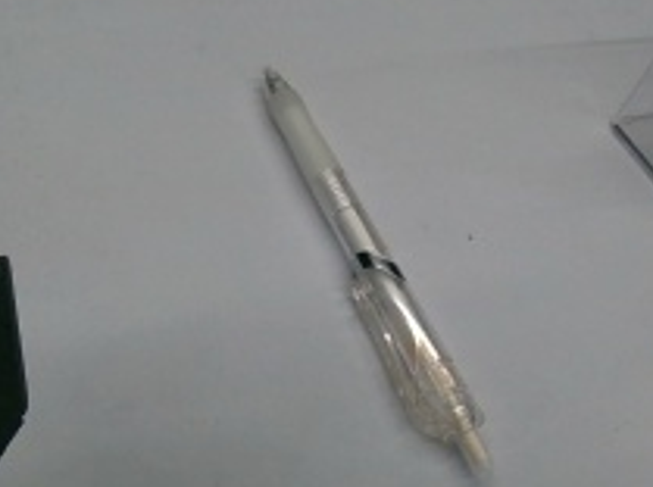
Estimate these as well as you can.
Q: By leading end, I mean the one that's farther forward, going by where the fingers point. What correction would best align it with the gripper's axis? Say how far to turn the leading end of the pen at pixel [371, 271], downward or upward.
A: Turn it 42° down
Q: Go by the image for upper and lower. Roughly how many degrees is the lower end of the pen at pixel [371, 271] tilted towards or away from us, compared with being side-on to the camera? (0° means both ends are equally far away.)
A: 30° towards
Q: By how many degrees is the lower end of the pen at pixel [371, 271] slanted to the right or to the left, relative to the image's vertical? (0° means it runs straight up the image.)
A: 27° right
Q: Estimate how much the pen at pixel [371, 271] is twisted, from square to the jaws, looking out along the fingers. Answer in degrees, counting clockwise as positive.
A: -30
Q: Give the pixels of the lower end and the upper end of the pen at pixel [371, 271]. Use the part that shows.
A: [474, 478] and [269, 68]
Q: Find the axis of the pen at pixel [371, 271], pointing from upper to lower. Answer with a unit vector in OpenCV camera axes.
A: [0.37, 0.78, -0.50]
